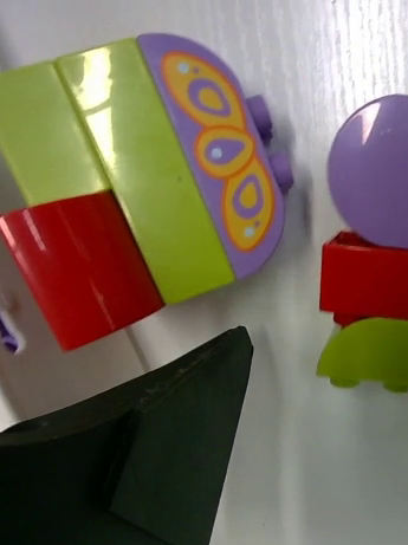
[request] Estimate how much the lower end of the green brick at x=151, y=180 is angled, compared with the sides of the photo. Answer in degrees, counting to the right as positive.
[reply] 23
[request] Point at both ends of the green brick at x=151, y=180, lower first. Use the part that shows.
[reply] x=199, y=293 and x=95, y=45
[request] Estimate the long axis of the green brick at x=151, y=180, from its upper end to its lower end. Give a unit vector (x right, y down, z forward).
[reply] (0.36, 0.93, 0.05)
